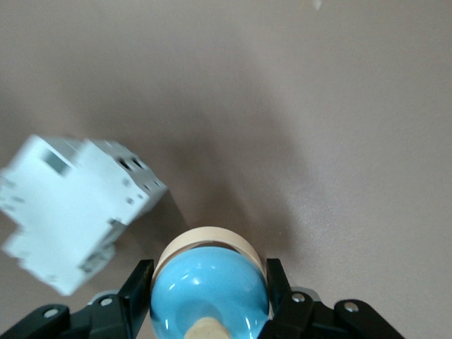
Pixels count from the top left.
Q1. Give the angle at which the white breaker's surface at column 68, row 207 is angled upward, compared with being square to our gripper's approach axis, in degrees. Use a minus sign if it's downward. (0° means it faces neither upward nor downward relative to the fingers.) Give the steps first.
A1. Normal (right, down, forward): [-0.06, 0.06, -1.00]
Fingers: [0.00, -0.11, 0.99]
Result: 3

